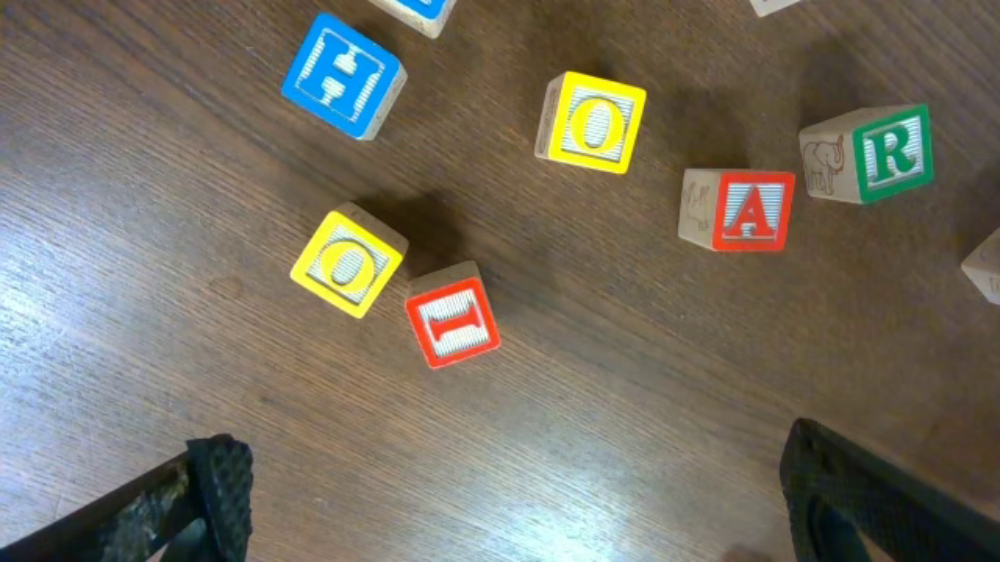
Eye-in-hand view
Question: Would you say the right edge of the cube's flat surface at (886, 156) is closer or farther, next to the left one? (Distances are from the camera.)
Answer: Farther.

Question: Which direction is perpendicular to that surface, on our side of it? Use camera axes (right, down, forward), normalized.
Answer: (0.08, 0.23, -0.97)

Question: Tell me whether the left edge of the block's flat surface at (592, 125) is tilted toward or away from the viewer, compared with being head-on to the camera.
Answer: Toward.

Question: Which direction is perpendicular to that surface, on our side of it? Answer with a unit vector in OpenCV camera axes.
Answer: (0.09, 0.25, -0.96)

